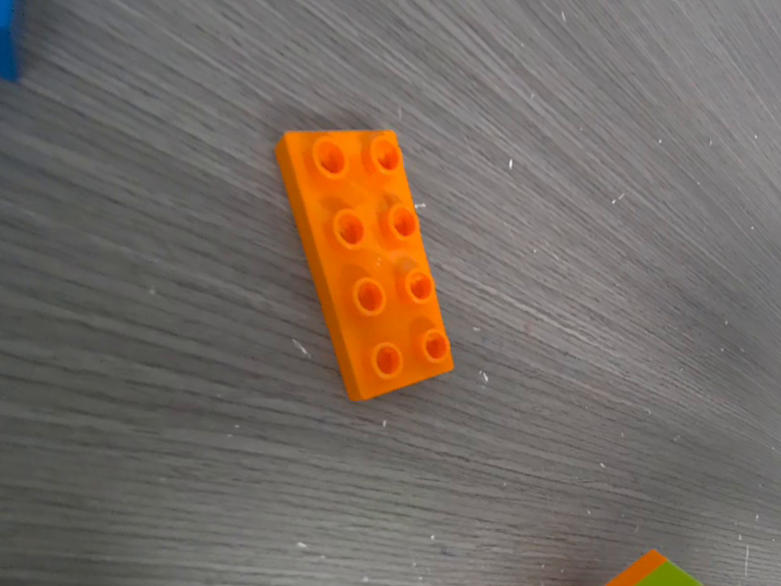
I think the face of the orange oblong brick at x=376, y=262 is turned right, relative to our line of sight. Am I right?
Yes.
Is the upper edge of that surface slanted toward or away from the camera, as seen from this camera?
Away.
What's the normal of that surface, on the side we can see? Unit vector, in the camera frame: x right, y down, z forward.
[0.44, -0.19, -0.88]
